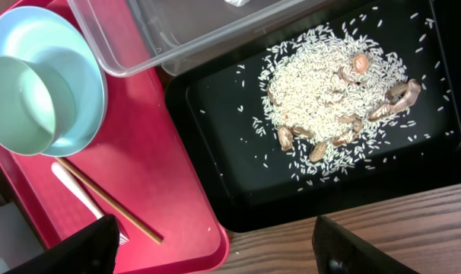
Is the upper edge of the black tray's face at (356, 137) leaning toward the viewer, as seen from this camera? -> Yes
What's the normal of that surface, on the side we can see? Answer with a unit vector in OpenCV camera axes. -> [-0.17, 0.27, -0.95]
